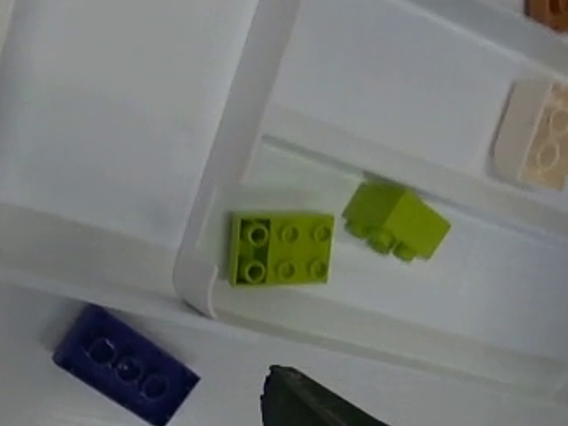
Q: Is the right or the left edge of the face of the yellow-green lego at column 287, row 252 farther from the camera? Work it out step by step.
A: Normal (right, down, forward): x=0.49, y=0.12, z=-0.86
Result: right
